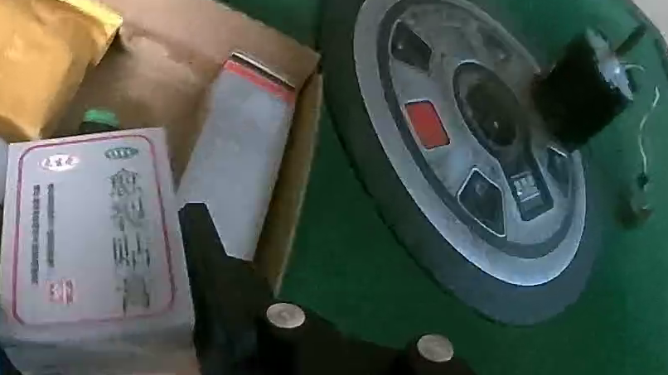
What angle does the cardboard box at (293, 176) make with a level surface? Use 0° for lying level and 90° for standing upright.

2 deg

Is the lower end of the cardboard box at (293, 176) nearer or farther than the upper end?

nearer

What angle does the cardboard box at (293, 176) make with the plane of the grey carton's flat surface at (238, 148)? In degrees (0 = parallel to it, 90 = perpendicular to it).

5 deg

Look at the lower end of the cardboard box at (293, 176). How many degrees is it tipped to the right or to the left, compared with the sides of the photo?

13 deg left

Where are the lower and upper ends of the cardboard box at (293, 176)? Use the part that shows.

(264, 283) and (316, 66)

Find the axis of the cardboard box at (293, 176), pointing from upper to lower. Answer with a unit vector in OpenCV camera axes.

[-0.15, 0.84, -0.52]

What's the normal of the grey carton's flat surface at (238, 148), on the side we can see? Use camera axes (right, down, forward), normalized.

[0.44, -0.48, -0.76]

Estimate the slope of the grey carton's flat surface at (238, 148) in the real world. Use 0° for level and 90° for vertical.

6 deg

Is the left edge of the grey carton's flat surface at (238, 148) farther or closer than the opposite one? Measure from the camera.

closer

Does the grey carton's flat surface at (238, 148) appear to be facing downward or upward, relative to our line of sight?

up

